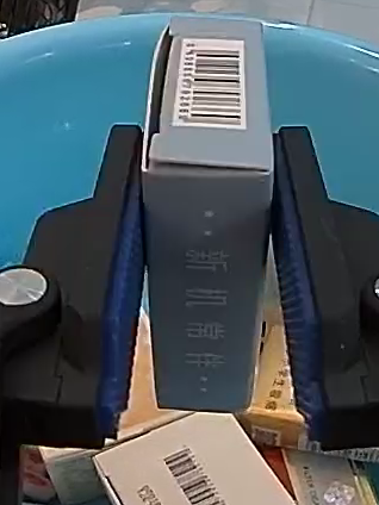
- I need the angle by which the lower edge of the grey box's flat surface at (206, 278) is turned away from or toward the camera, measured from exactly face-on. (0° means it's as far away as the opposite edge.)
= away by 51°
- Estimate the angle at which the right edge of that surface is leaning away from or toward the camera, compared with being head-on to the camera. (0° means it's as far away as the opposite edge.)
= toward by 2°
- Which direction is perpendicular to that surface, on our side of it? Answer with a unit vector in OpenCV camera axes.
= x=-0.04, y=0.75, z=-0.66
